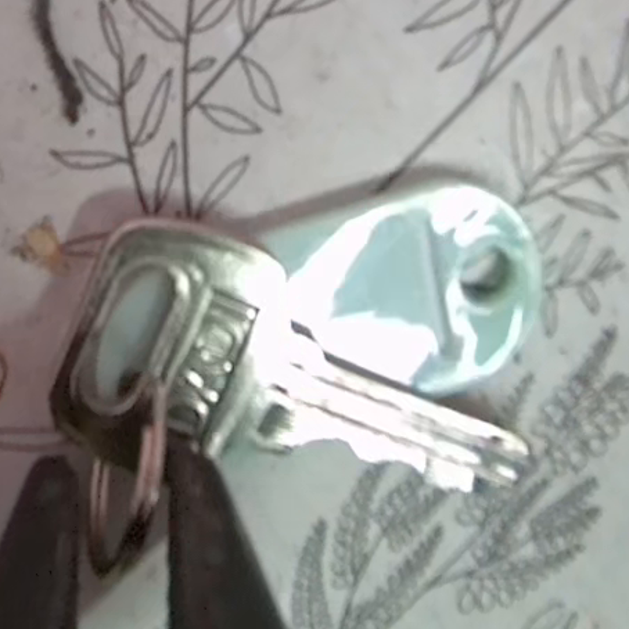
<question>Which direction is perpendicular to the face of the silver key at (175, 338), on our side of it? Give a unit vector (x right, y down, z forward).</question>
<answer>x=0.24, y=0.37, z=-0.90</answer>
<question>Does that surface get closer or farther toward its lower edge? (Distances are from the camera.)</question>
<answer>Farther.</answer>
